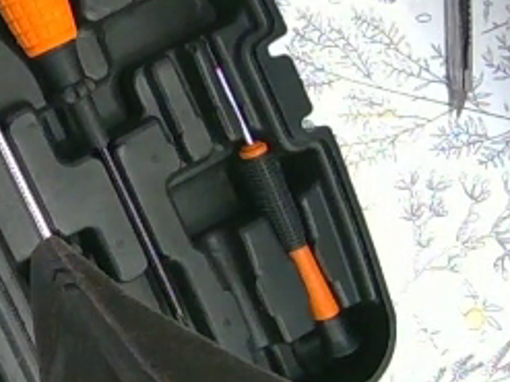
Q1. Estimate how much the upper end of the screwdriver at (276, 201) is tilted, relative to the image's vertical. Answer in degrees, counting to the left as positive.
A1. 25

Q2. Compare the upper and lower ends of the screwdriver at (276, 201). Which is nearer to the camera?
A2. Upper

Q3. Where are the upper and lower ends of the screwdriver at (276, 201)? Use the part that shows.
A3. (211, 59) and (346, 355)

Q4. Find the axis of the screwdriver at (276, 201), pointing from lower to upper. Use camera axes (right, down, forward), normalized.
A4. (-0.38, -0.89, -0.24)

